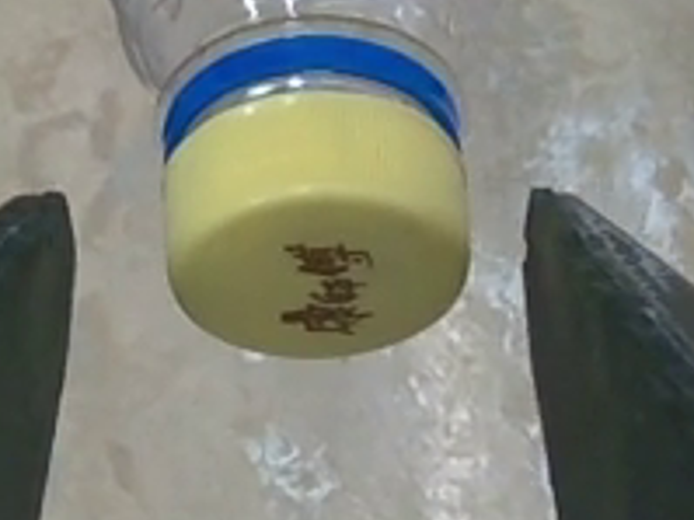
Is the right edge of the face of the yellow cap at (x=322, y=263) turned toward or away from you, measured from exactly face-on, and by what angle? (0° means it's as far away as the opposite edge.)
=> Away by 3°
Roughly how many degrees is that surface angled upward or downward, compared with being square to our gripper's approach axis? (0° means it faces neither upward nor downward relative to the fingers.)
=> Up by 7°
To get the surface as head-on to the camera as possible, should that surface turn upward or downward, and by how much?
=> Turn it up by 52°
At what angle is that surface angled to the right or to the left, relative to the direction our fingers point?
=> Right by 2°
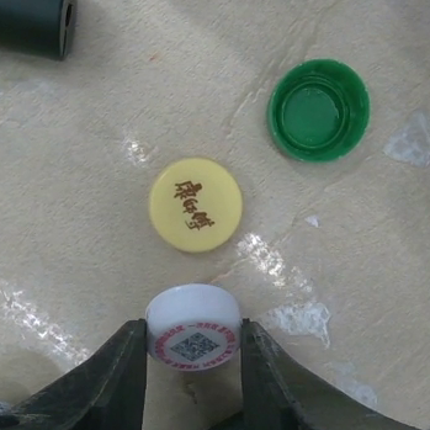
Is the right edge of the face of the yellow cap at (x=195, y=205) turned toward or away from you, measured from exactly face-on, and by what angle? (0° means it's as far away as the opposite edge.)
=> Away by 1°
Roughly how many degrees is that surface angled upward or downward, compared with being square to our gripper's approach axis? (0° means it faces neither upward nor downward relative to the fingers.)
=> Up by 41°
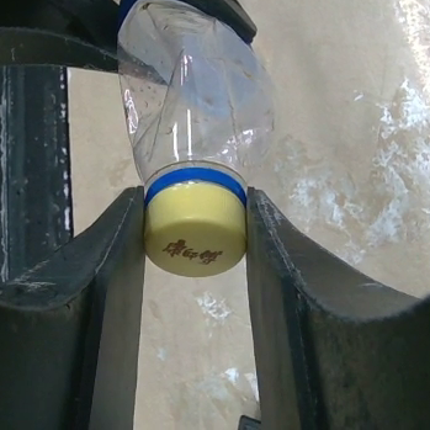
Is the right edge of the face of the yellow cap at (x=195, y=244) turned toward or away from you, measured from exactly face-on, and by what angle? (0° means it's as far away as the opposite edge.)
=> 0°
